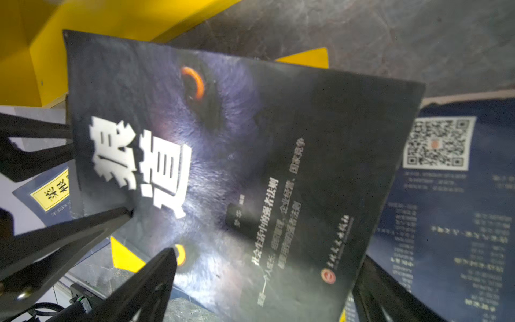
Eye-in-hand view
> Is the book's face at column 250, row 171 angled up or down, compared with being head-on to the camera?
Down
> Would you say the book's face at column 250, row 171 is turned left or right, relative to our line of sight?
Left
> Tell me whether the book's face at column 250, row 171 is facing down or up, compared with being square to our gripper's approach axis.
Up
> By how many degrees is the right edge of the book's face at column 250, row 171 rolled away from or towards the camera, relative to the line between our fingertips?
Towards by 24°
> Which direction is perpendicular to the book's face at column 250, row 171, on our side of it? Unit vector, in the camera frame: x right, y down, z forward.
(-0.41, 0.18, -0.90)
